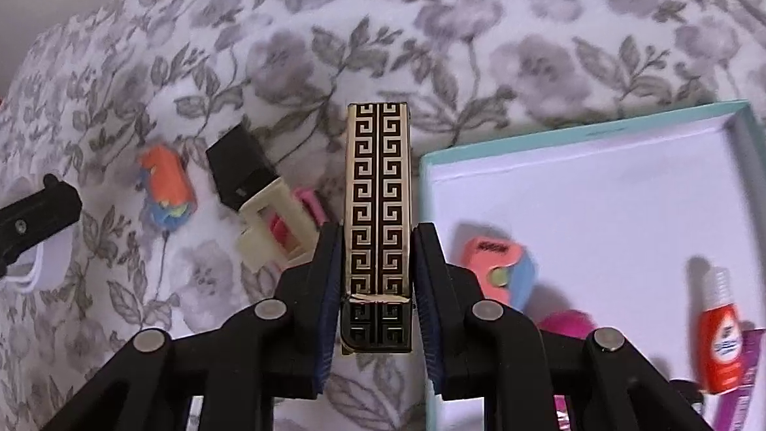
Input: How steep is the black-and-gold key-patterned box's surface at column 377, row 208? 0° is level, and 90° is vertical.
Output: 12 degrees
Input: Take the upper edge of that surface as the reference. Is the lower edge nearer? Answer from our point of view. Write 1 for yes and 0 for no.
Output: 1
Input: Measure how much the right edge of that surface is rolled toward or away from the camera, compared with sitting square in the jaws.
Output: 4 degrees toward
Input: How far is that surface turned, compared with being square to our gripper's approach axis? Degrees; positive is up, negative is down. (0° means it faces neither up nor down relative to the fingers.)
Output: 42
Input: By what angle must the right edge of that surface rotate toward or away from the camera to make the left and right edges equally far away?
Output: turn it 3 degrees away from the camera
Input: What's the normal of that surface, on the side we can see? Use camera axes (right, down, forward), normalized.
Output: (-0.05, -0.25, -0.97)
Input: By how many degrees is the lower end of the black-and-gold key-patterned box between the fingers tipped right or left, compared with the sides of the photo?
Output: 0 degrees
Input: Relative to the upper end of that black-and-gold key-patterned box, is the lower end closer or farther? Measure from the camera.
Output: closer
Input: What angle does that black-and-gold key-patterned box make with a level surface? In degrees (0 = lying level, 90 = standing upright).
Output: 4 degrees
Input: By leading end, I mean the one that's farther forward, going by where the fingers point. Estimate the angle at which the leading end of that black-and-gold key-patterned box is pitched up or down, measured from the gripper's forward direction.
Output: 50 degrees up
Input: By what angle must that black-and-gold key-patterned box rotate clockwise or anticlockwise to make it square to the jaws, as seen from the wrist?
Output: 0 degrees
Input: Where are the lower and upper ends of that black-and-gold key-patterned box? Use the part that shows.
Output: column 376, row 355 and column 377, row 102
